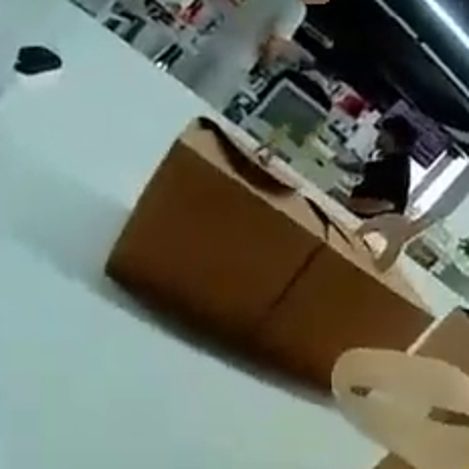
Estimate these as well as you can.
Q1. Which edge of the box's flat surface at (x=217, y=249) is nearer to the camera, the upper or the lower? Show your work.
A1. Normal (right, down, forward): [0.01, 0.37, -0.93]
Result: the upper edge

